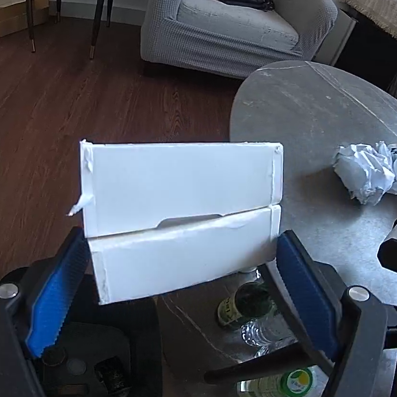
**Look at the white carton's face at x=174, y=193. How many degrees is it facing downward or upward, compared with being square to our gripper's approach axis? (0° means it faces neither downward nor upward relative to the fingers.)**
Upward by 19°.

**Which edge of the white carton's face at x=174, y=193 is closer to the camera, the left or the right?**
The left edge.

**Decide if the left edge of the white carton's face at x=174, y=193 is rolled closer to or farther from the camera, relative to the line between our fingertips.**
Closer to the camera.

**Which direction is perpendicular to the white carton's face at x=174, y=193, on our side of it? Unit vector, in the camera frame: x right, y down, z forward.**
x=0.39, y=0.08, z=-0.92

